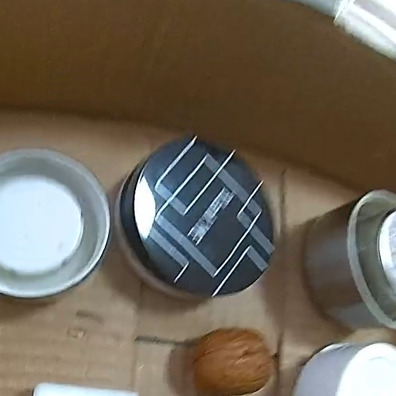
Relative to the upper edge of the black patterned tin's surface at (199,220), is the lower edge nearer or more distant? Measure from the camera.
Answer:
Nearer.
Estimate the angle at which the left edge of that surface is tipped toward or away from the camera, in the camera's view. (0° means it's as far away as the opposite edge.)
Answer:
Toward by 29 degrees.
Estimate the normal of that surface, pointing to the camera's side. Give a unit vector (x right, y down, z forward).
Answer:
[0.48, -0.26, -0.84]
